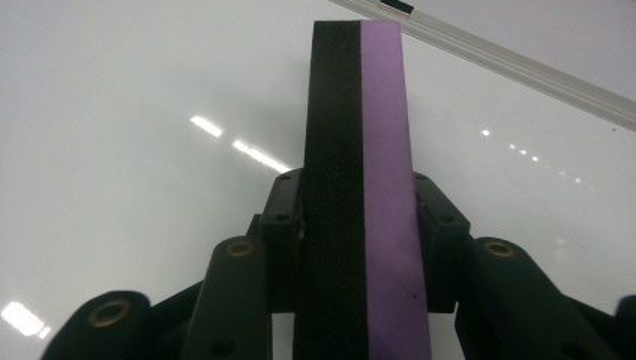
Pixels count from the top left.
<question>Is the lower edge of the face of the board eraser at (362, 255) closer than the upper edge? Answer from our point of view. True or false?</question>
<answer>true</answer>
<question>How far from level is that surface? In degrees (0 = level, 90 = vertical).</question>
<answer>5 degrees</answer>
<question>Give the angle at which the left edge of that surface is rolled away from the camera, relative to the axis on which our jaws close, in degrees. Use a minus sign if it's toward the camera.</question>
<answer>0</answer>
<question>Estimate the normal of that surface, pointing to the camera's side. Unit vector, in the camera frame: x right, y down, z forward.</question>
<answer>[0.01, -0.46, -0.89]</answer>
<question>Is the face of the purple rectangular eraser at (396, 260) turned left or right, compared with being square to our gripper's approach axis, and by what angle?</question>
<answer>1 degree right</answer>
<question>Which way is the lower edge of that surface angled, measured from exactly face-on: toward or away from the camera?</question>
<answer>toward</answer>
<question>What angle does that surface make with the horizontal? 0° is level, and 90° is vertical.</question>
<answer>4 degrees</answer>
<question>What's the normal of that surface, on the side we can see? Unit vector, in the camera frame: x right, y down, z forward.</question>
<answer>[0.02, -0.46, -0.89]</answer>
